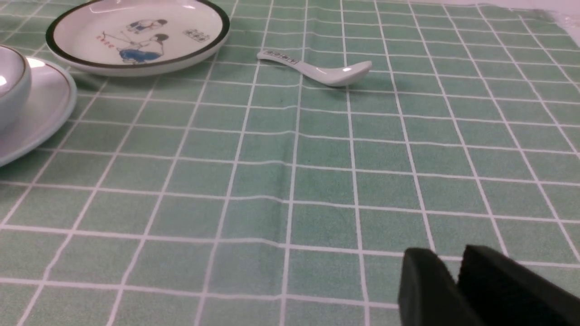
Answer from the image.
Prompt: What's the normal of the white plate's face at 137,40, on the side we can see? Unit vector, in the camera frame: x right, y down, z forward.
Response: [0.04, -0.72, -0.69]

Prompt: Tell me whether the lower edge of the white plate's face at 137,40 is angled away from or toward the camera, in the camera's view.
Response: toward

